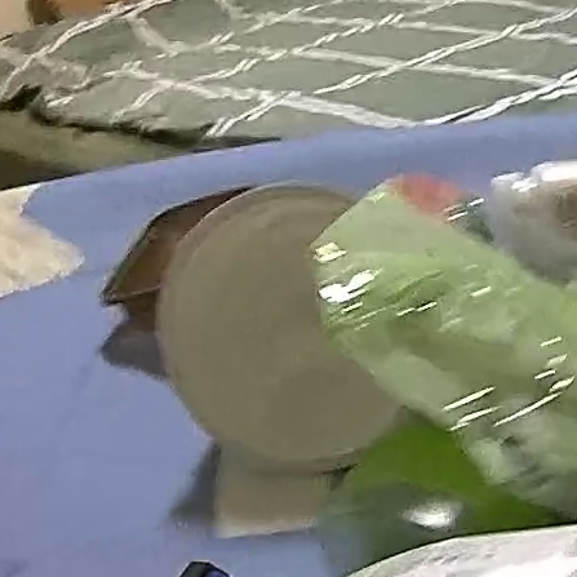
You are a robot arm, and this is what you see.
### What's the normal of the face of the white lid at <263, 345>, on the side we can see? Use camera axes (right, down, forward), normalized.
x=-0.18, y=0.14, z=-0.97

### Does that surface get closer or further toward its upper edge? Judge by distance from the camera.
Closer.

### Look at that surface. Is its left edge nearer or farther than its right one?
Farther.

